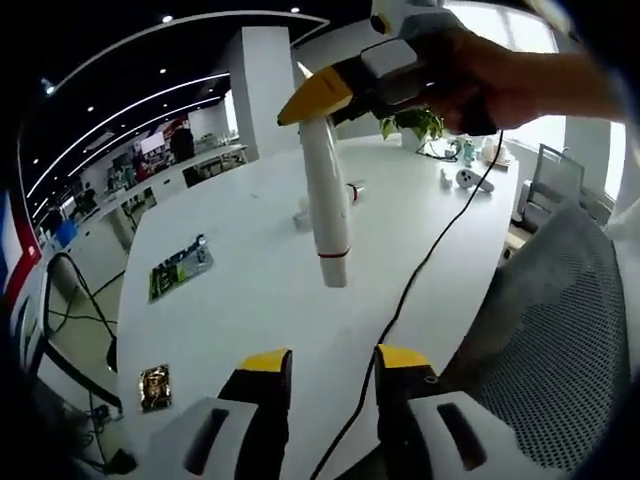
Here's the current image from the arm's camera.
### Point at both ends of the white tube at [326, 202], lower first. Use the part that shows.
[337, 287] and [315, 117]

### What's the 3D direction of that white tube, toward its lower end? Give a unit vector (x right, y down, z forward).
(0.14, 0.92, 0.37)

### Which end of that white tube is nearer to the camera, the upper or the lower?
Upper

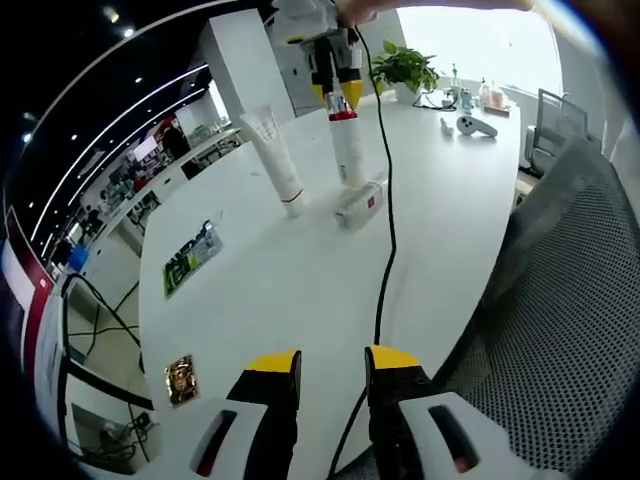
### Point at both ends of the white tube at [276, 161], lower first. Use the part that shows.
[300, 214] and [253, 109]

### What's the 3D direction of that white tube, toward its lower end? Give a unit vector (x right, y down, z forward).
(0.30, 0.70, 0.65)

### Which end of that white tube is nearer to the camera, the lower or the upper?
Upper

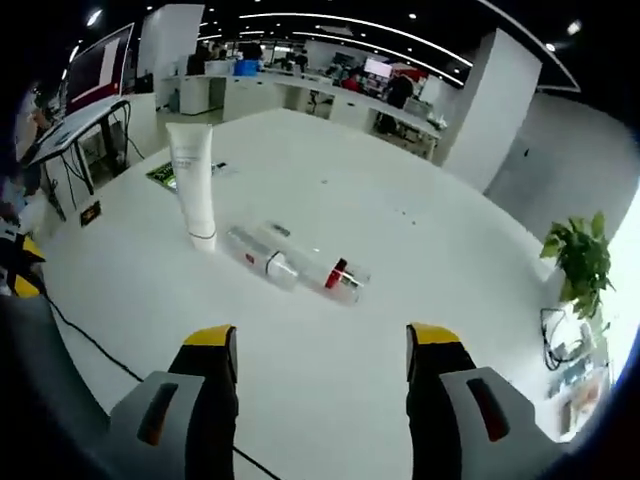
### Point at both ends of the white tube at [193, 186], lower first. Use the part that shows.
[205, 252] and [190, 119]

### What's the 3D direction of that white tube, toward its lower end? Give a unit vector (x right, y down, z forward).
(-0.22, 0.72, 0.66)

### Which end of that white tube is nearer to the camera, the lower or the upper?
Upper

